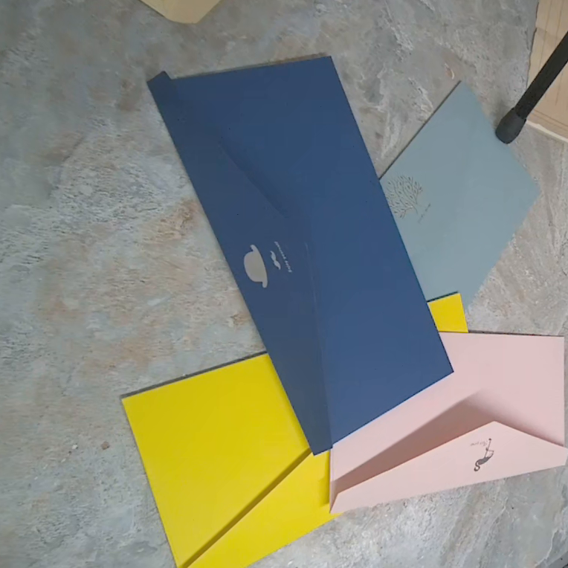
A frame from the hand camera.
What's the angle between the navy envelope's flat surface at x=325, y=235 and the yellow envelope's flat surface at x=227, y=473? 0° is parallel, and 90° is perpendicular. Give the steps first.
Normal (right, down, forward): [0.24, -0.13, -0.96]
Other normal: [0.28, -0.10, -0.96]
Result: 2°.
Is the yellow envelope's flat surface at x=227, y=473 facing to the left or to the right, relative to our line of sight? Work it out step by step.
Normal (right, down, forward): [0.28, -0.10, -0.96]
Result: Right.
